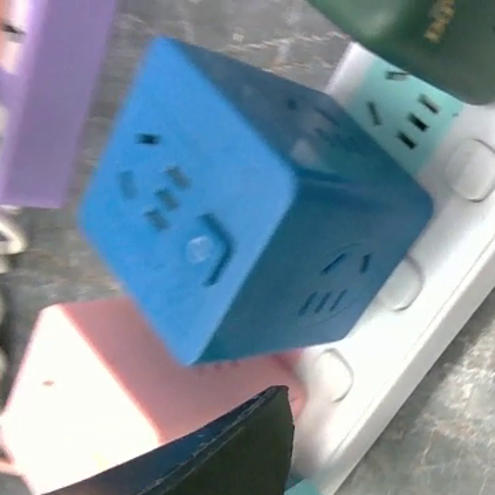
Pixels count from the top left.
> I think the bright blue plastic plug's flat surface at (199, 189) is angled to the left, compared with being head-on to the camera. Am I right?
Yes.
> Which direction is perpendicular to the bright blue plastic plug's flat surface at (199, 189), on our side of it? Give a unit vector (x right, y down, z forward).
x=-0.72, y=-0.03, z=-0.69
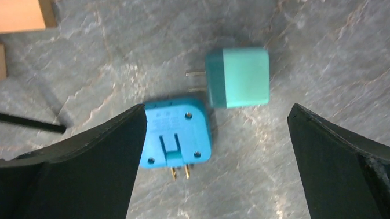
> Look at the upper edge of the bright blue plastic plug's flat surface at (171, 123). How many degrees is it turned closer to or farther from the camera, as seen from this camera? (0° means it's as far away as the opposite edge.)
Closer by 27°.
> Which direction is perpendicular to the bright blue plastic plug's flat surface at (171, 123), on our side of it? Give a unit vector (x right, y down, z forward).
x=-0.12, y=0.39, z=-0.91
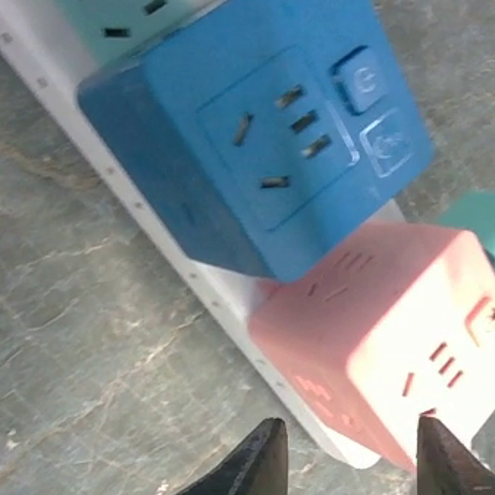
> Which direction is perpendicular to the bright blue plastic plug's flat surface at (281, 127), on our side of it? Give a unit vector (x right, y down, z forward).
x=0.44, y=0.07, z=-0.90
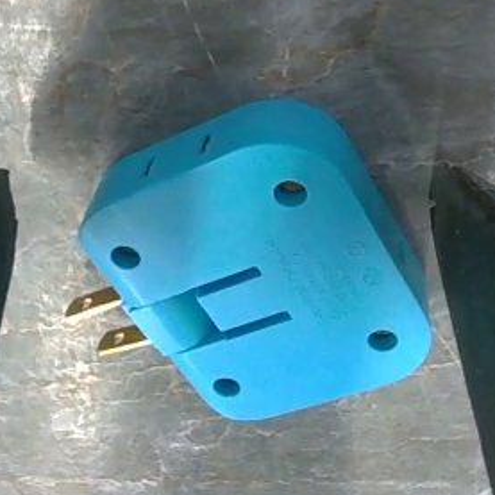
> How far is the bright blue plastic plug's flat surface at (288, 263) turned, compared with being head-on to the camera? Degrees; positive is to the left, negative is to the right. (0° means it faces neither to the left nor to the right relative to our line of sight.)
3
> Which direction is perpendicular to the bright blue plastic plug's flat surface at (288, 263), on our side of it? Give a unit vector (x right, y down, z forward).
x=-0.09, y=0.65, z=-0.76
